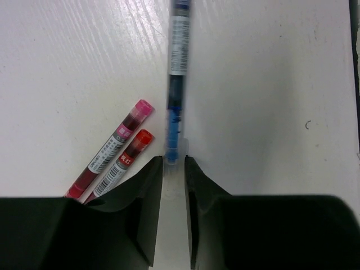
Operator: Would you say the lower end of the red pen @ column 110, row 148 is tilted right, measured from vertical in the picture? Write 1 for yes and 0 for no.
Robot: 0
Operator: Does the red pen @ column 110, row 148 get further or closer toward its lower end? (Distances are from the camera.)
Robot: Further.
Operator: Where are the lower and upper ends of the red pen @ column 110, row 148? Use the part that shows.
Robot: column 69, row 199 and column 148, row 103
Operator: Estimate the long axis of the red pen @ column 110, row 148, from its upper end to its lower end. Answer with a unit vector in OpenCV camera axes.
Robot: x=-0.65, y=0.71, z=0.27
